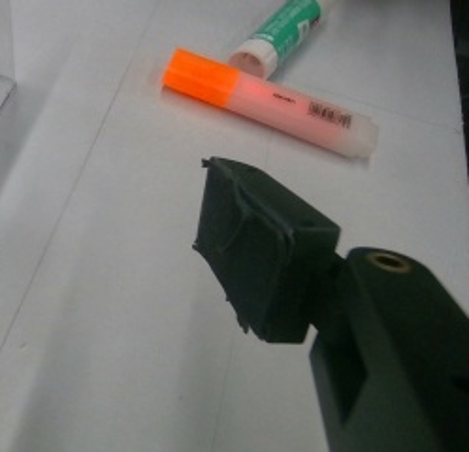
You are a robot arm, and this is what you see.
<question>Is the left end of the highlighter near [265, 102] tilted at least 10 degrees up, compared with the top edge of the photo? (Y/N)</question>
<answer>Y</answer>
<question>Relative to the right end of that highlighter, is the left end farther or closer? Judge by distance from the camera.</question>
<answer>closer</answer>
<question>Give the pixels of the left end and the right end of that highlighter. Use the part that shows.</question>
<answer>[167, 66] and [377, 144]</answer>
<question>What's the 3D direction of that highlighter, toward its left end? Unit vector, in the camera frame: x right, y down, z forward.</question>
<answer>[-0.89, -0.40, -0.20]</answer>
